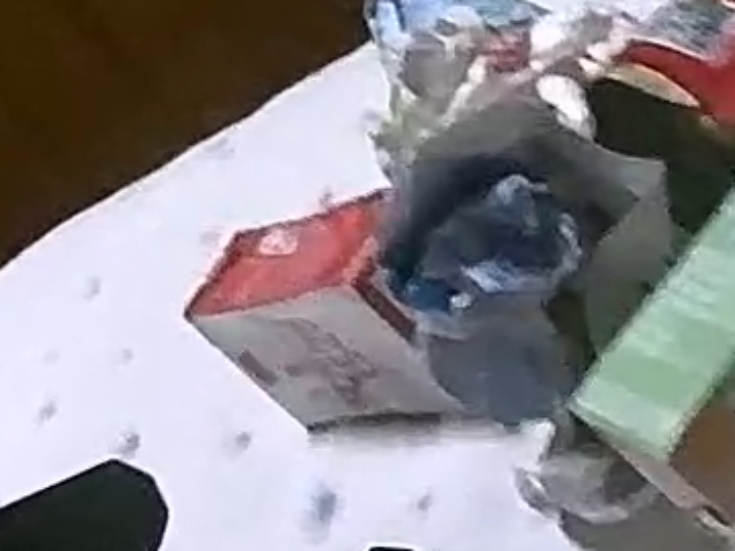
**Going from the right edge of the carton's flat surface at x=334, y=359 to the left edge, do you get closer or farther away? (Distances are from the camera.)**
Farther away.

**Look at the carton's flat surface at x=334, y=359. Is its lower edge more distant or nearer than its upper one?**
More distant.

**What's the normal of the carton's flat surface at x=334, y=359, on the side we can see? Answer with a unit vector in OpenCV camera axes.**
x=-0.49, y=0.74, z=-0.46

